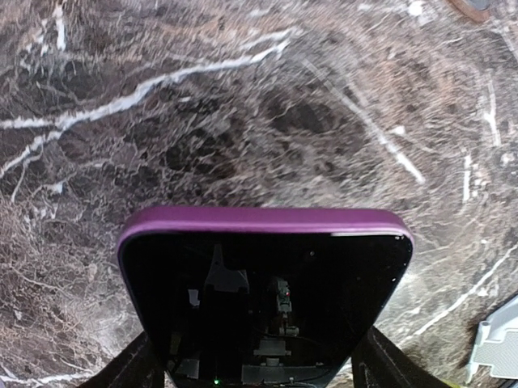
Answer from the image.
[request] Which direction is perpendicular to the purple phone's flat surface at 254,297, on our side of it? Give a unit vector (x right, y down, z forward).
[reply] x=0.04, y=0.46, z=-0.89
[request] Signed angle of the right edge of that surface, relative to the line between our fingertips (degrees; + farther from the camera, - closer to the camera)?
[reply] 1
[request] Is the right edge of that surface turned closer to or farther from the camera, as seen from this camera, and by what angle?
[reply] Farther by 2°
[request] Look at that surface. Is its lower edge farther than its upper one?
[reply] Yes
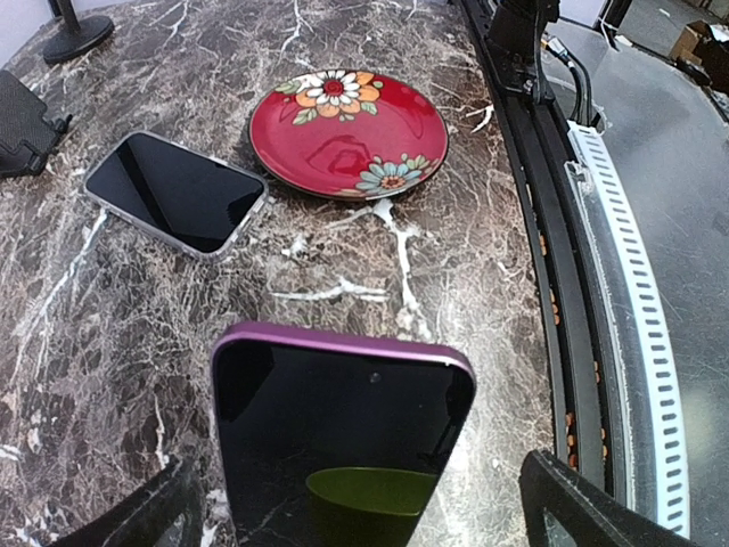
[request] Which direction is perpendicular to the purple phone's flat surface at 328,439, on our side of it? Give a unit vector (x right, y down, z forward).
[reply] x=0.01, y=0.36, z=-0.93
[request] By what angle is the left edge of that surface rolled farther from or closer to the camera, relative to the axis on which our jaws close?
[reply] 0°
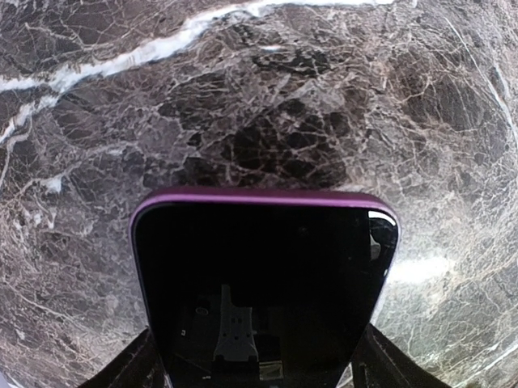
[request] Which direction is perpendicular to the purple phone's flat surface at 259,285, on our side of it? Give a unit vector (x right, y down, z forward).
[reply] x=0.05, y=0.23, z=-0.97
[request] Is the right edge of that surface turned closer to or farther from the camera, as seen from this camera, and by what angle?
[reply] Farther by 3°
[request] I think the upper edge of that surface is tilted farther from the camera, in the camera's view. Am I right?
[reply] No
